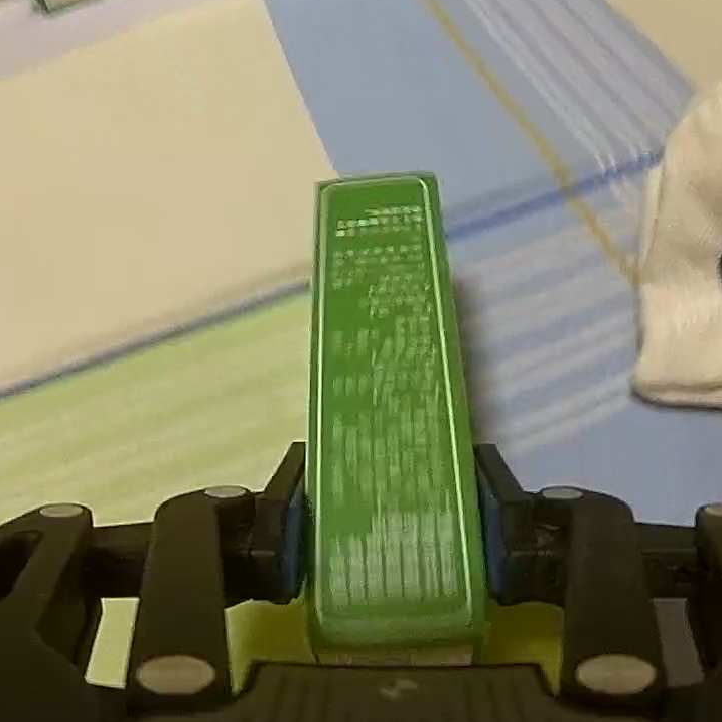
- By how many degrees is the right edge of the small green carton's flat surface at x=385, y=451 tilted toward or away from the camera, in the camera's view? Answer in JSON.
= {"direction": "toward", "degrees": 5}
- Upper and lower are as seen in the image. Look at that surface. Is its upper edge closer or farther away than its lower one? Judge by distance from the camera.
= farther away
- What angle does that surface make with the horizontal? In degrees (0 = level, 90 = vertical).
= 7°
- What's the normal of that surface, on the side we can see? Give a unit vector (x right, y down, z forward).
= x=-0.09, y=-0.60, z=-0.80
